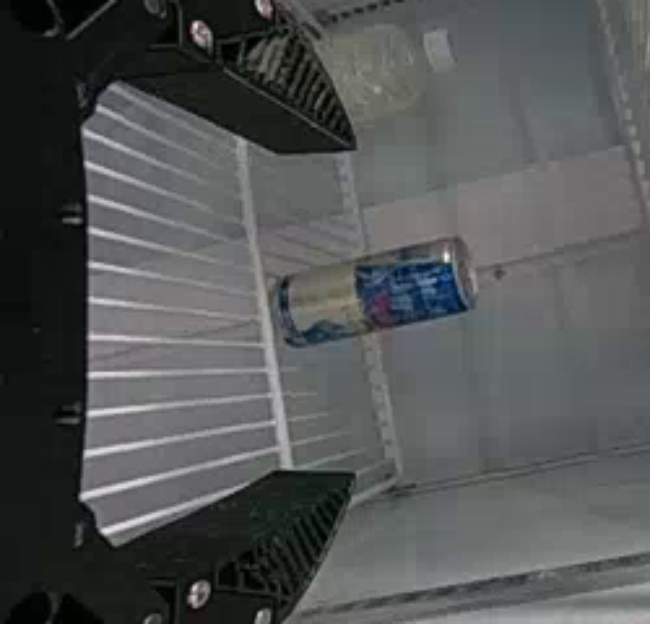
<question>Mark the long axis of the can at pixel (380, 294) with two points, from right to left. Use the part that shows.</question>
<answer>(473, 270) and (277, 320)</answer>
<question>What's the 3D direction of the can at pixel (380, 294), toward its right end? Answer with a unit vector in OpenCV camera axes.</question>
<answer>x=0.85, y=-0.23, z=-0.48</answer>
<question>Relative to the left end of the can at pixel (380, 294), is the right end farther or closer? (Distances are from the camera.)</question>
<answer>closer</answer>
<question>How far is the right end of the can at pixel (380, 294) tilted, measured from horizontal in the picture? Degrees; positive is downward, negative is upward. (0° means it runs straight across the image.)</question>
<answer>-14</answer>
